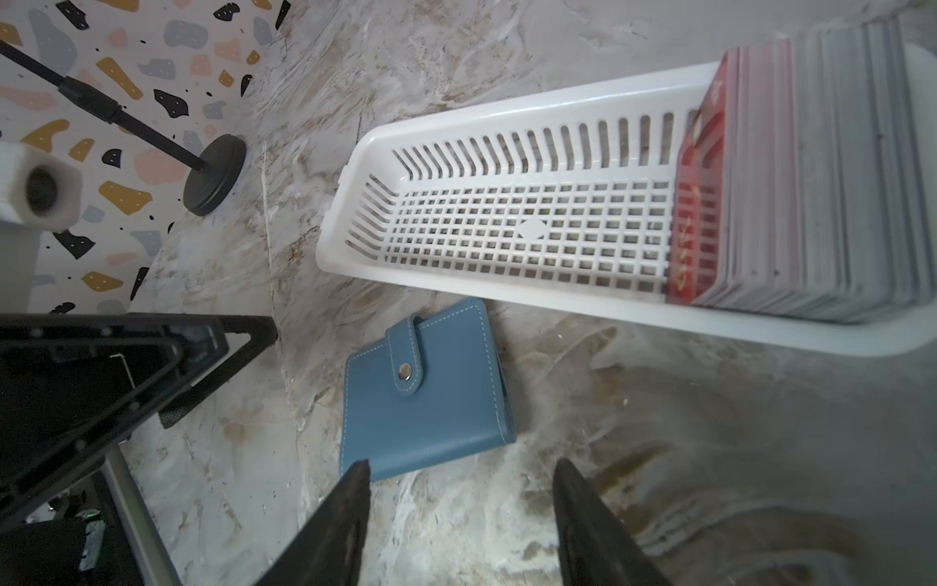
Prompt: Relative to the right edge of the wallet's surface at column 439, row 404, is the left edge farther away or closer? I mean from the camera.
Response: farther away

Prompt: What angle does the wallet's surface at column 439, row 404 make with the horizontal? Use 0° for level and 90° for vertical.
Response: 3°

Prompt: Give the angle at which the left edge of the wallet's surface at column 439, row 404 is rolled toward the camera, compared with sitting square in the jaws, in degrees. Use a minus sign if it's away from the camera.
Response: -28

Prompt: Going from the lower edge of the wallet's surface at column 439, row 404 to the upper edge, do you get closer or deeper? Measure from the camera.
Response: deeper

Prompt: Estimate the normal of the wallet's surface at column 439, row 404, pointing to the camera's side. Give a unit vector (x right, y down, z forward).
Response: (-0.45, -0.39, -0.81)

